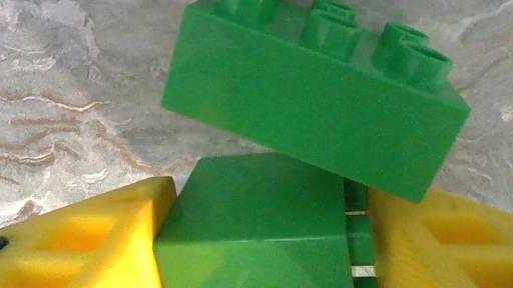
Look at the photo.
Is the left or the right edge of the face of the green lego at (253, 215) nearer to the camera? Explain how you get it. Normal (right, down, forward): x=-0.14, y=-0.89, z=-0.45
Result: Right
